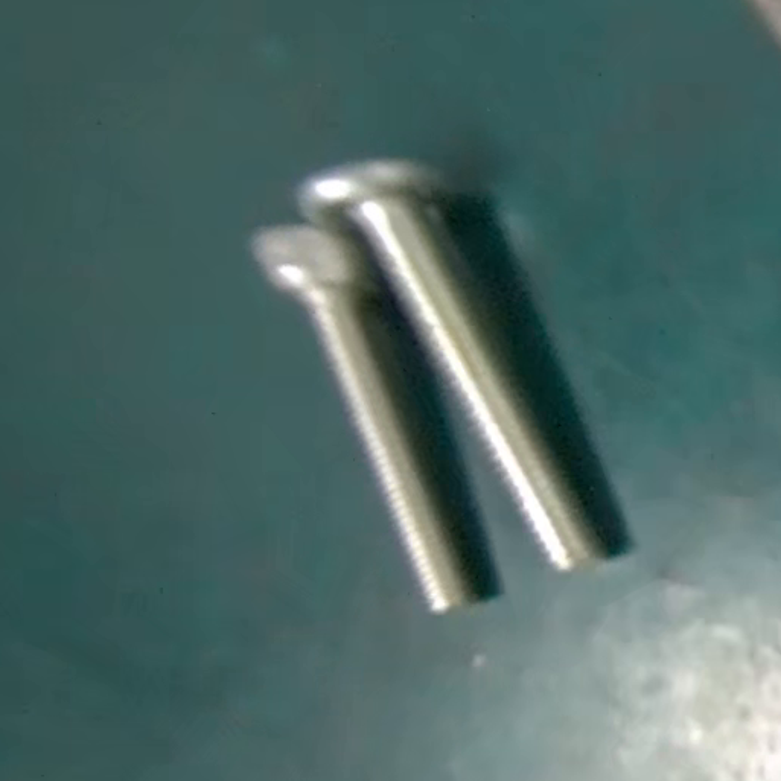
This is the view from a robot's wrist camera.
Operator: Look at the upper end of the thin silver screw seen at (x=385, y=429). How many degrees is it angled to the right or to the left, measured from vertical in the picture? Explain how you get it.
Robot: Ends: upper (x=307, y=226); lower (x=454, y=609)
Result: 21 deg left
